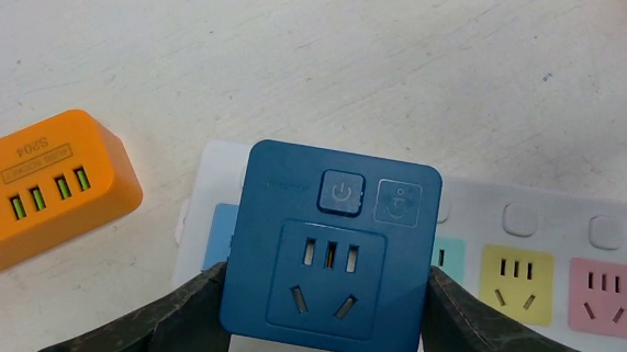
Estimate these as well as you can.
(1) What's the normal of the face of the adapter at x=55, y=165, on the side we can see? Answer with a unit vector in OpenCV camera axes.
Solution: [-0.03, -0.30, -0.95]
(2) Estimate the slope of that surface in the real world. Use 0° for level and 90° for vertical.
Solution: 1°.
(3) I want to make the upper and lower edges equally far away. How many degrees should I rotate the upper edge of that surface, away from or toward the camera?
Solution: Turn it toward the camera by 21°.
